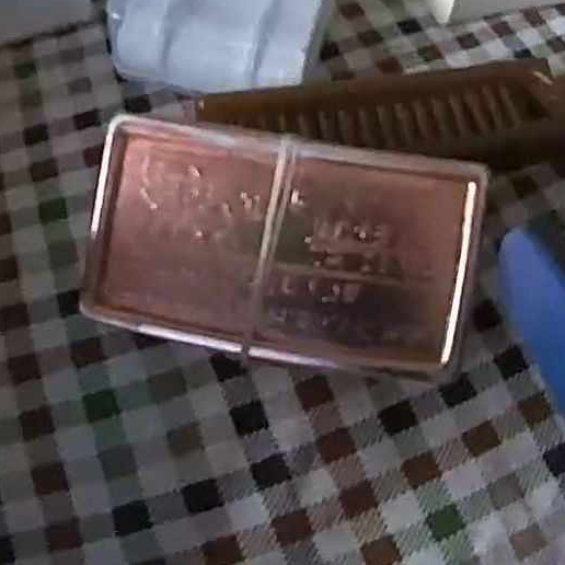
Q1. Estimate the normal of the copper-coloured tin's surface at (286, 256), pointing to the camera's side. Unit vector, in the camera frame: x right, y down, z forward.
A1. [-0.08, 0.11, -0.99]

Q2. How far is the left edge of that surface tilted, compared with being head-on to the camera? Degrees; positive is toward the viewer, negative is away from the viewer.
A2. -4

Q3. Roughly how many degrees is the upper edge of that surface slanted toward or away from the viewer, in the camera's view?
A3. 4 deg toward the viewer

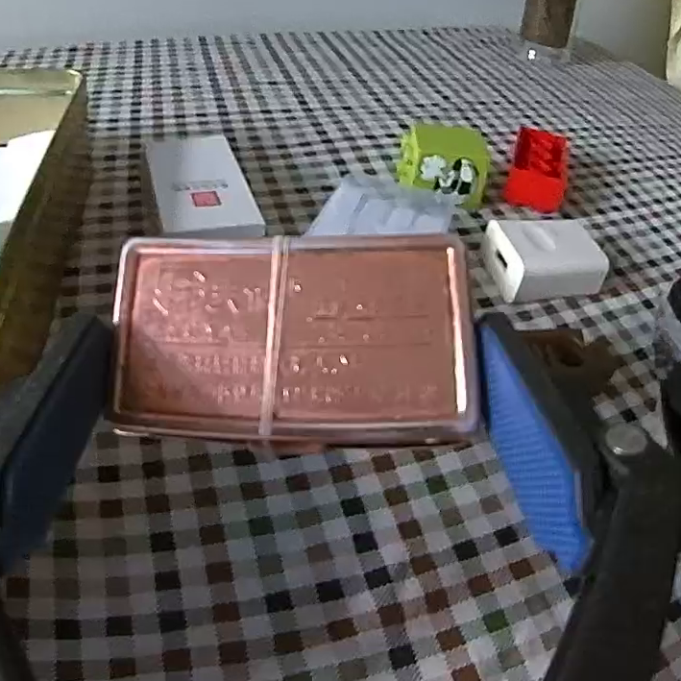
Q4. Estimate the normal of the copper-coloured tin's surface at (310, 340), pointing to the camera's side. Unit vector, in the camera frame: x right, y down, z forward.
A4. [-0.04, -0.23, -0.97]

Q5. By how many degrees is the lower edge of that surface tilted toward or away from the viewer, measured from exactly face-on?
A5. 14 deg toward the viewer

